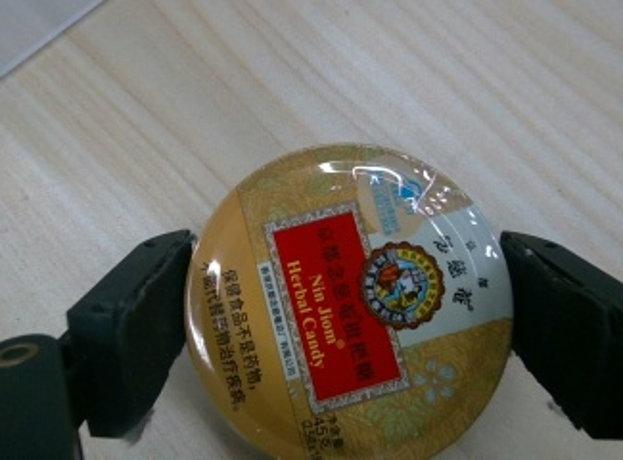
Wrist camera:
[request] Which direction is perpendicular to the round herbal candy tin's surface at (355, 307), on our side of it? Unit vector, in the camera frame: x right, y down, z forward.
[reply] [0.03, -0.14, -0.99]
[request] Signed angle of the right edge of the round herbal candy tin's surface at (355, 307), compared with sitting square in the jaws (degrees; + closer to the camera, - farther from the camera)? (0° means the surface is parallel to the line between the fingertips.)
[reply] -1
